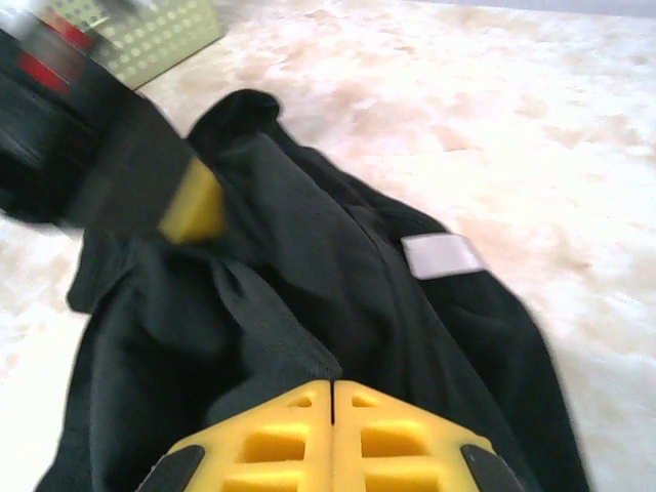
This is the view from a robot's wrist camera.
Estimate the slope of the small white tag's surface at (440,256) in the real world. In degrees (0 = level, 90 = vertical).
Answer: 12°
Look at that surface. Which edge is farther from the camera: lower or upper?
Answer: the upper edge
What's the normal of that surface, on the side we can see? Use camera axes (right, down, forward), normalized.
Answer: (0.03, -0.68, -0.74)
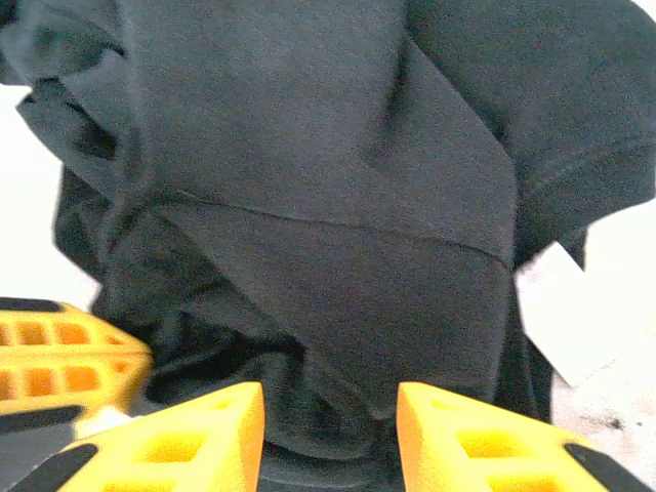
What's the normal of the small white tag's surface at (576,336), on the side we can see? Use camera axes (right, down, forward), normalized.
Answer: (-0.21, -0.24, -0.95)
